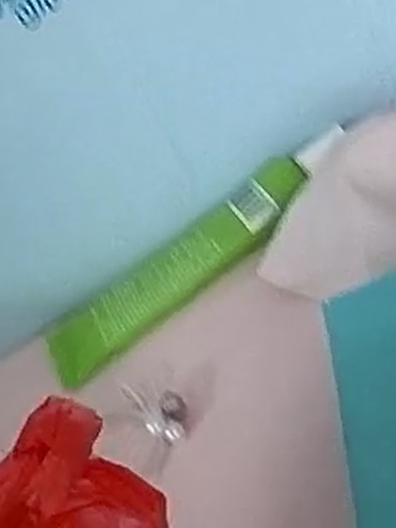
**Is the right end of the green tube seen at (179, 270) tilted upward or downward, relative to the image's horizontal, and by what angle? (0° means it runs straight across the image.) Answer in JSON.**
{"direction": "up", "degrees": 39}

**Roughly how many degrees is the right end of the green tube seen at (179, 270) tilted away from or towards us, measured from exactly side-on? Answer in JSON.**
{"direction": "towards", "degrees": 6}

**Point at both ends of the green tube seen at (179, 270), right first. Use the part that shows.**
(304, 169) and (53, 371)

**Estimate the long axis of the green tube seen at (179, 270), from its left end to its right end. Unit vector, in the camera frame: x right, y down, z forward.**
(0.78, -0.62, -0.08)

